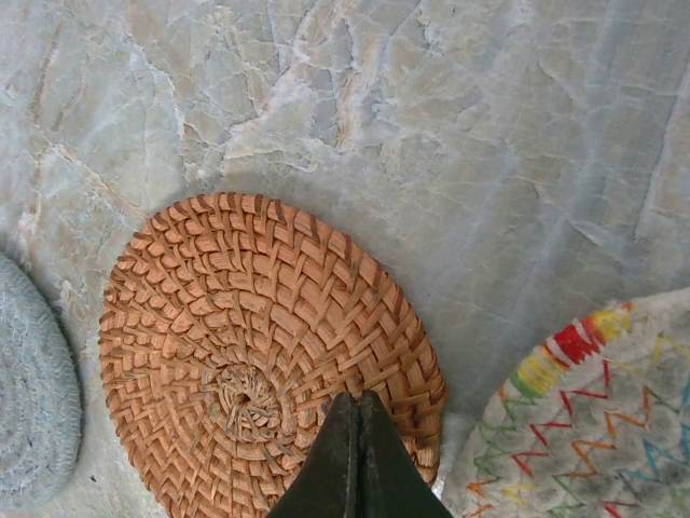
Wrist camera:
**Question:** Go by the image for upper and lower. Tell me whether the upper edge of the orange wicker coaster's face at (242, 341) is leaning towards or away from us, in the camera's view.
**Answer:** towards us

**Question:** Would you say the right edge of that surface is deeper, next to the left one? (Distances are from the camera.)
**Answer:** no

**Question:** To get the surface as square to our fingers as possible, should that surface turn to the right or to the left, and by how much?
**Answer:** turn it to the right by 24°

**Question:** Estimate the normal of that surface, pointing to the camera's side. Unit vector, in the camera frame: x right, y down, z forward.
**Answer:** [-0.41, 0.14, -0.90]

